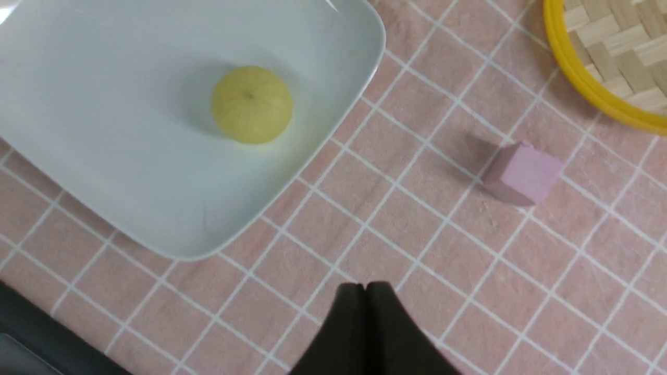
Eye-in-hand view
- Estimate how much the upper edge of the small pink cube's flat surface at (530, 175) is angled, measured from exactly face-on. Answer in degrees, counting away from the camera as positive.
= 7
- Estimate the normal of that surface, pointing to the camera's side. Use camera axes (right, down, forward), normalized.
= [0.01, -0.09, -1.00]
